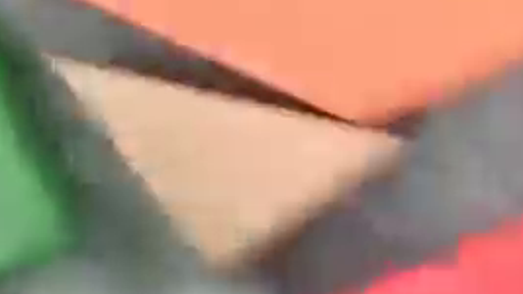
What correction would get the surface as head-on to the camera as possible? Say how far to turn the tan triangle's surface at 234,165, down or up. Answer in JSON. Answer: {"turn": "up", "degrees": 4}
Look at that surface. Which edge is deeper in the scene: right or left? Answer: Left.
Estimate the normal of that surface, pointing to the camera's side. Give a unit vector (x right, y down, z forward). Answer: x=-0.24, y=0.04, z=-0.97
